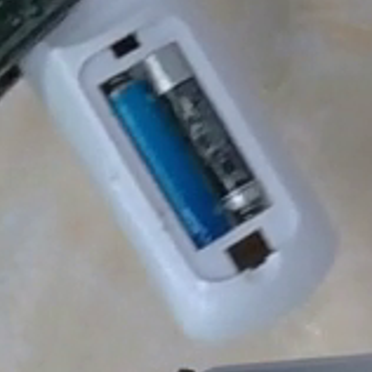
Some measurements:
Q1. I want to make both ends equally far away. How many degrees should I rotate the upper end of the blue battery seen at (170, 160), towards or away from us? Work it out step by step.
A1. Ends: upper (122, 80); lower (217, 238)
Axis, lower to upper (right, down, forward): x=-0.52, y=-0.86, z=0.02
Result: turn it 3 degrees towards us

